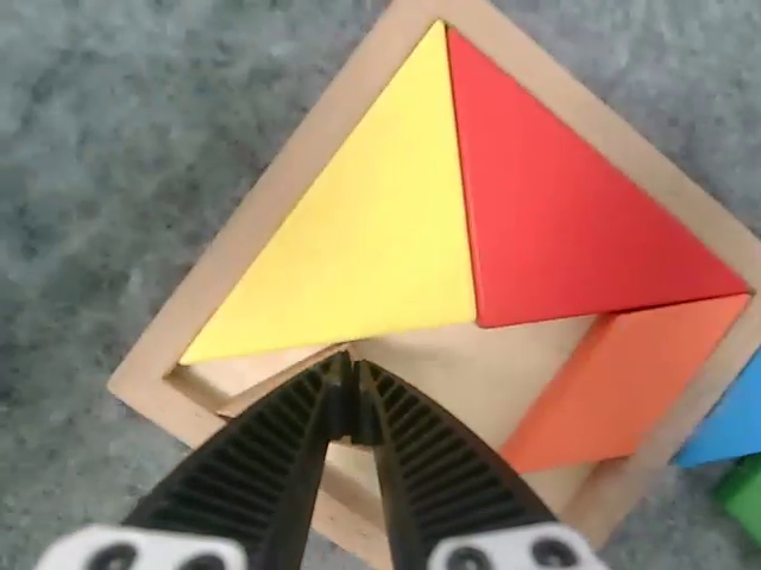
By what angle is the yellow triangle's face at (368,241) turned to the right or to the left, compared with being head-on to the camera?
2° to the right
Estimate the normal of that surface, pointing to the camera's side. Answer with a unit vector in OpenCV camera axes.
[0.06, 0.10, -0.99]
